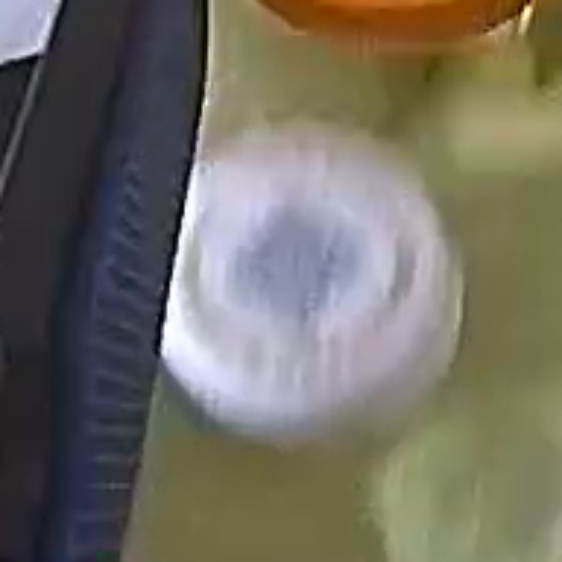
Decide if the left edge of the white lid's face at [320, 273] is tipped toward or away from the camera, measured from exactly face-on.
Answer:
Away from the camera
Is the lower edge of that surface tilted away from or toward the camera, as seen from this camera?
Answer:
Toward the camera
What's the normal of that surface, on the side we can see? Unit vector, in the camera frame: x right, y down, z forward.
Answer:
(-0.18, -0.33, -0.93)
